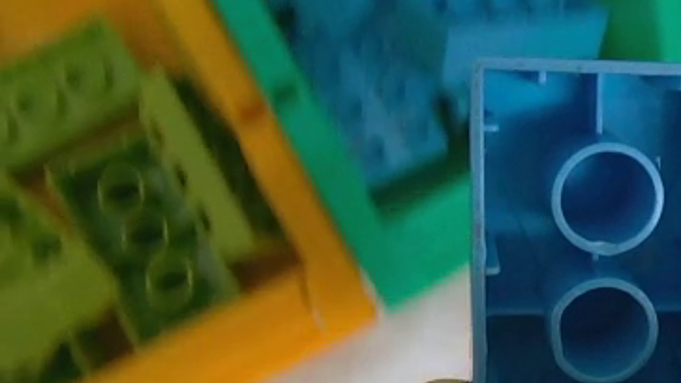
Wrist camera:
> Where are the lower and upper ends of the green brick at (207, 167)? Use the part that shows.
(261, 256) and (151, 72)
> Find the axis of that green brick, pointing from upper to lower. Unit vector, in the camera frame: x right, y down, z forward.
x=0.50, y=0.82, z=-0.28
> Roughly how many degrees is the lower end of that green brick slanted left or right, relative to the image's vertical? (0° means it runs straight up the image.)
31 degrees right
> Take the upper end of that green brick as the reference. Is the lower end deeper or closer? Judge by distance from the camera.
closer
